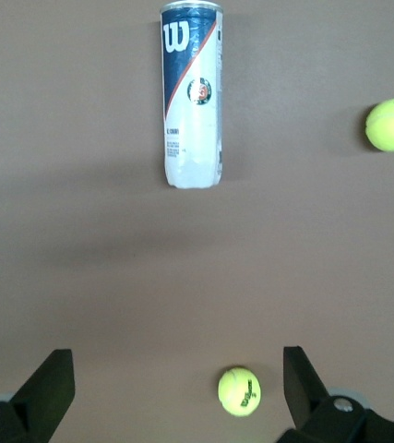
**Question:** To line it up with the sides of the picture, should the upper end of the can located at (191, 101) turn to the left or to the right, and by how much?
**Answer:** Turn it right by 2°

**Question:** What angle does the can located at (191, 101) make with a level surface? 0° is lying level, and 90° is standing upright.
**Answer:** 1°

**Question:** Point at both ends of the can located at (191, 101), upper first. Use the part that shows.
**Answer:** (188, 0) and (194, 188)

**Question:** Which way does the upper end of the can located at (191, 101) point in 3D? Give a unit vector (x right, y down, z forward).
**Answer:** (-0.03, -0.96, -0.28)

